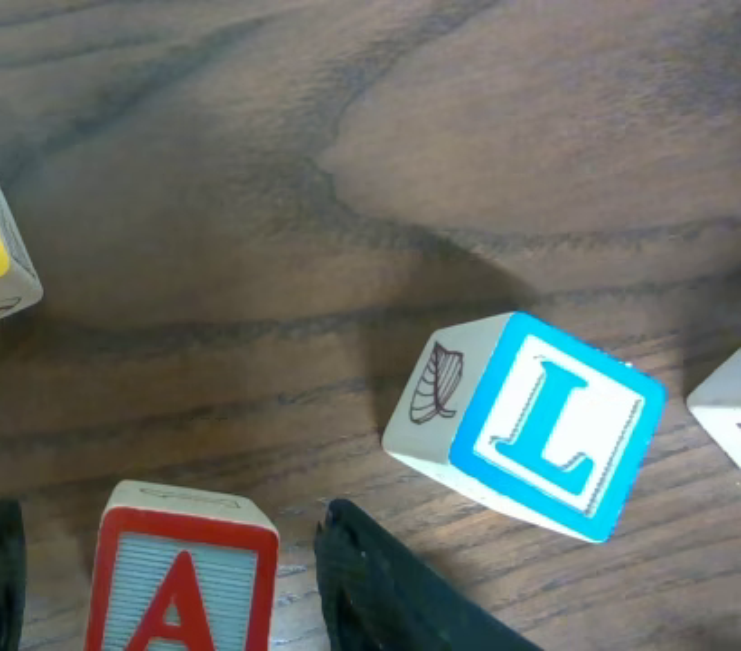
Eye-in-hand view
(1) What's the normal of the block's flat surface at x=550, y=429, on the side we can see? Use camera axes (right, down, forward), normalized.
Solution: [0.32, -0.12, -0.94]
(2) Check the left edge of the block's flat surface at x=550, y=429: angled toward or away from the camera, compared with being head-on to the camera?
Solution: Toward the camera.
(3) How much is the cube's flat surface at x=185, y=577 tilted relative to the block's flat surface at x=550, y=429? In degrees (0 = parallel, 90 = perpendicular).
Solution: 1 deg.
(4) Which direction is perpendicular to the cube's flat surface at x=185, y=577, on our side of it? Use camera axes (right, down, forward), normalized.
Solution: [0.33, -0.13, -0.93]
